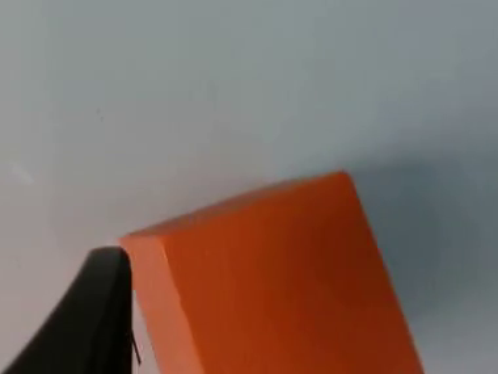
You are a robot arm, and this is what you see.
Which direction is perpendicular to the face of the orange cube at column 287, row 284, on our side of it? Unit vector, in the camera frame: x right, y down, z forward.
x=0.33, y=-0.11, z=-0.94
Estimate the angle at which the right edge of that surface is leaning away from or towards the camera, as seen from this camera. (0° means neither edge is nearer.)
Away from the camera by 22°
